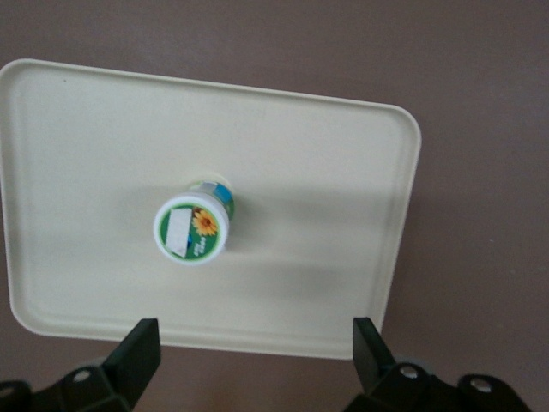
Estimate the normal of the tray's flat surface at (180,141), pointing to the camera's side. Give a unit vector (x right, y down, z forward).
(0.03, 0.23, -0.97)
